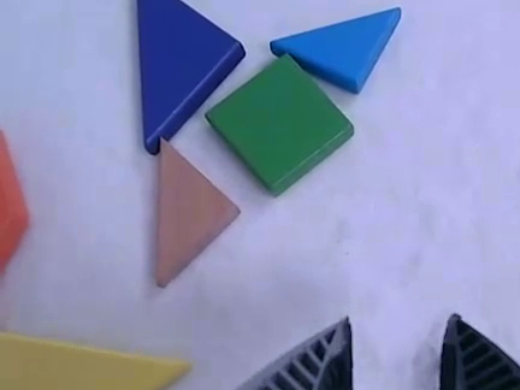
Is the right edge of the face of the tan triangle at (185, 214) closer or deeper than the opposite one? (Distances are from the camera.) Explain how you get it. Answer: Normal (right, down, forward): x=-0.21, y=-0.30, z=-0.93
Result: Closer.
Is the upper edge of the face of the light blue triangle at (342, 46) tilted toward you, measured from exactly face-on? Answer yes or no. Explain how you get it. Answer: Normal (right, down, forward): x=-0.22, y=-0.34, z=-0.91
Result: No.
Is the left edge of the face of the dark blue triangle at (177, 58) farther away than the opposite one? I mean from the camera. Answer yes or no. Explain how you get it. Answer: Normal (right, down, forward): x=-0.21, y=-0.31, z=-0.92
Result: Yes.
